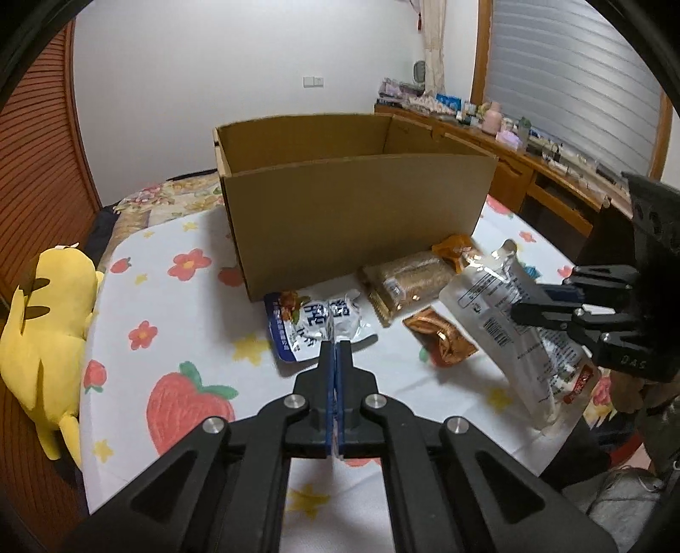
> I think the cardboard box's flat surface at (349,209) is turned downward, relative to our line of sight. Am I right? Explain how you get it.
Normal (right, down, forward): x=0.44, y=0.66, z=-0.61
Result: Yes
